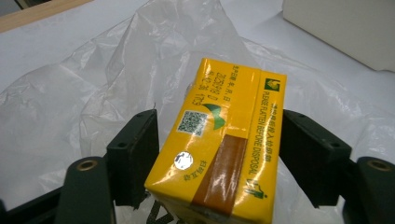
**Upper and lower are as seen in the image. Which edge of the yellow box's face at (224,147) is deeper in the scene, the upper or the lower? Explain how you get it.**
Normal (right, down, forward): x=0.00, y=-0.55, z=-0.84
Result: The upper edge

